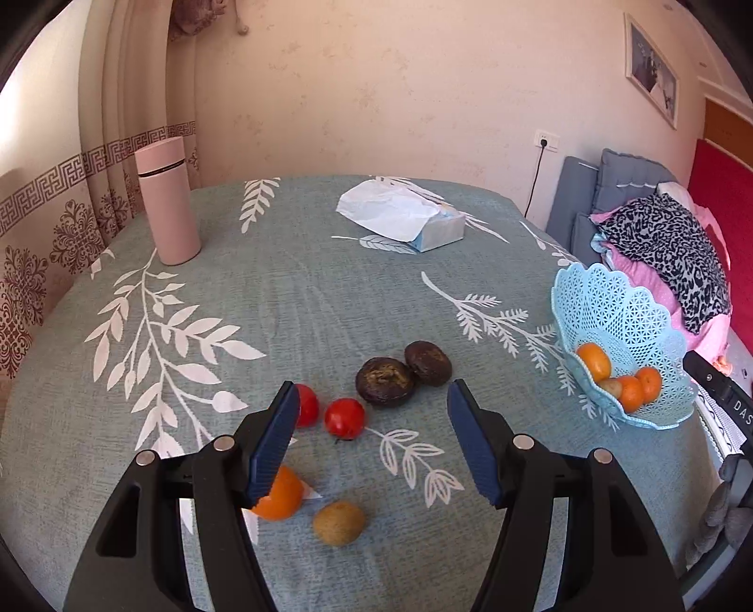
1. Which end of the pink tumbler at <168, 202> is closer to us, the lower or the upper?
upper
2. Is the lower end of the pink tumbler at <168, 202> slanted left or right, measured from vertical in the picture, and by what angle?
10 degrees right
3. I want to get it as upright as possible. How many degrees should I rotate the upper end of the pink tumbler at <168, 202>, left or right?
turn it 2 degrees left
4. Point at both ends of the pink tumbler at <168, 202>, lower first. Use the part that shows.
<182, 262> and <160, 140>
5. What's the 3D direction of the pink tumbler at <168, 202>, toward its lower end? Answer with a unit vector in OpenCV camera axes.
[-0.12, 0.75, 0.65]
